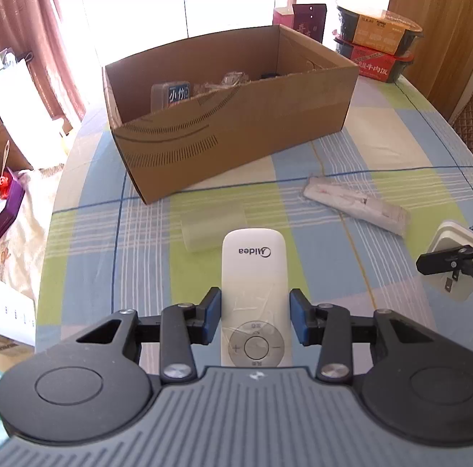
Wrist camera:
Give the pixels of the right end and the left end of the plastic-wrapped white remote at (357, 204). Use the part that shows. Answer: (407, 227) and (306, 183)
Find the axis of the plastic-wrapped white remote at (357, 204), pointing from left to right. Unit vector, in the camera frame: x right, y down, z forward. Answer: [0.84, 0.41, -0.37]
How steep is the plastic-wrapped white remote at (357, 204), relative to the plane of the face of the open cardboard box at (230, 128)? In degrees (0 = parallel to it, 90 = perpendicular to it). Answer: 59 deg
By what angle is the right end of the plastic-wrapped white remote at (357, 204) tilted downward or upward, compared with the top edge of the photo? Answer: down by 24 deg
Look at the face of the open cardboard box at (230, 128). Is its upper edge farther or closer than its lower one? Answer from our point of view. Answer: closer
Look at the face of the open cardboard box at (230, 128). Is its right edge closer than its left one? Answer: no
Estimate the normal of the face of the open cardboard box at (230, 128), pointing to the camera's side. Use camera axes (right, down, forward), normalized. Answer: [0.46, 0.77, -0.44]
